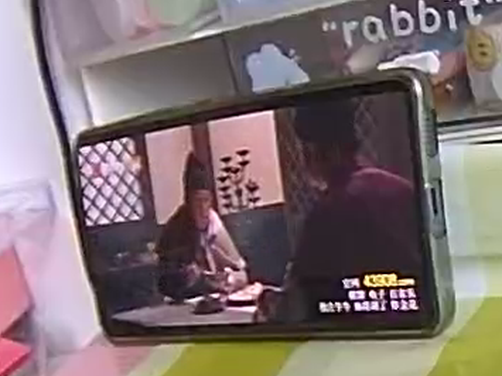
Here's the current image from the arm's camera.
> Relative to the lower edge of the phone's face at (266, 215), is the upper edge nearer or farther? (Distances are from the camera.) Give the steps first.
Normal (right, down, forward): (-0.66, 0.16, -0.74)
Result: nearer
